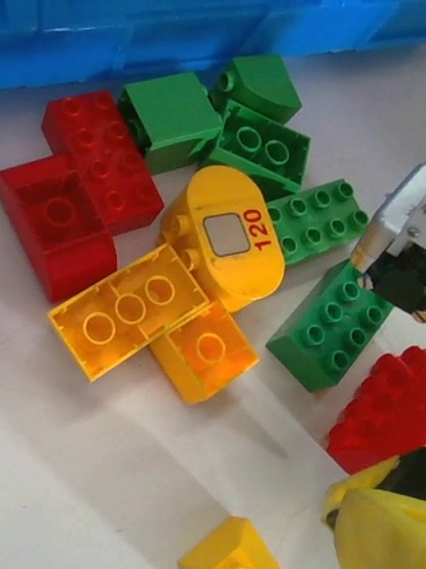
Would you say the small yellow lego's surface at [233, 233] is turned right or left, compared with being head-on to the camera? right
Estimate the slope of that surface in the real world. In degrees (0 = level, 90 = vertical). 0°
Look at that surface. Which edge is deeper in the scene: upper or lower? the upper edge
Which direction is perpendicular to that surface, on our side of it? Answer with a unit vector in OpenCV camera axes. [0.45, -0.34, -0.83]
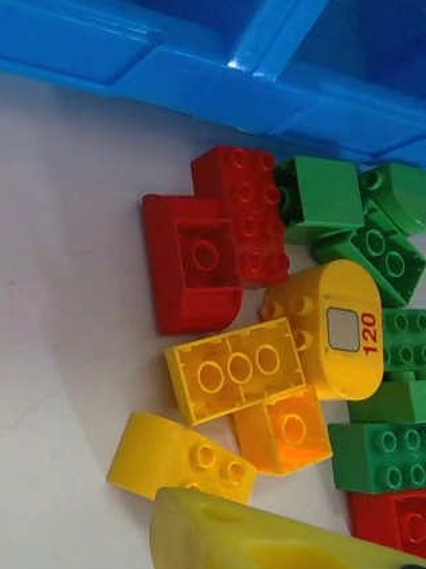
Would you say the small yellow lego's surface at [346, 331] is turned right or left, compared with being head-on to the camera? right
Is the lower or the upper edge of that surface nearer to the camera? the lower edge
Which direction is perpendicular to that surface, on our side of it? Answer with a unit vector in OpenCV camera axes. [0.65, -0.21, -0.73]
